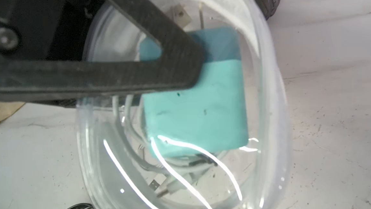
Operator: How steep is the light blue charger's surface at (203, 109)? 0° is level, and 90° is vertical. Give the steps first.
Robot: Normal (right, down, forward): x=-0.23, y=-0.04, z=-0.97
Up: x=-0.30, y=-0.42, z=-0.85
Result: 23°
